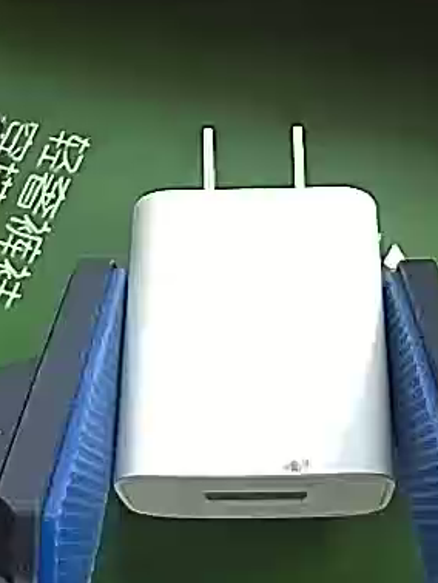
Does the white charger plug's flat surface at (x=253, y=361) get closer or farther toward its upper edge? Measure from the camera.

Farther

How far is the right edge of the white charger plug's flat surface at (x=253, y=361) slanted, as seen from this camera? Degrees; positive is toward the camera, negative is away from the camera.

3

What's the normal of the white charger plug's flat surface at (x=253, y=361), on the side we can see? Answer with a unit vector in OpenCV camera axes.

x=-0.08, y=-0.37, z=-0.92

